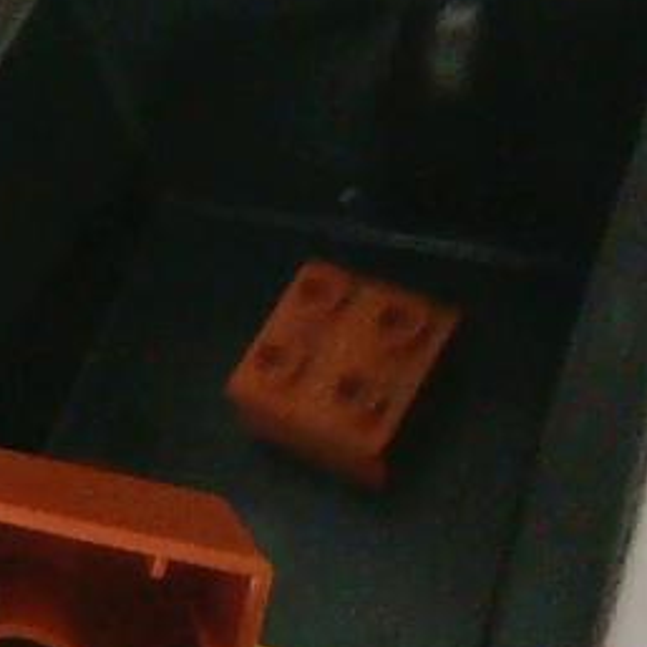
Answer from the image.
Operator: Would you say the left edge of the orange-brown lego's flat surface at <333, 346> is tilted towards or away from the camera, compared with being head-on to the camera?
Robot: away from the camera
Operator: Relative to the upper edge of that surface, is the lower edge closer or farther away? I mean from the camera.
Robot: closer
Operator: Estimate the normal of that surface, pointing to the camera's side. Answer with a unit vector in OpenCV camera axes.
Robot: x=-0.19, y=-0.38, z=-0.91
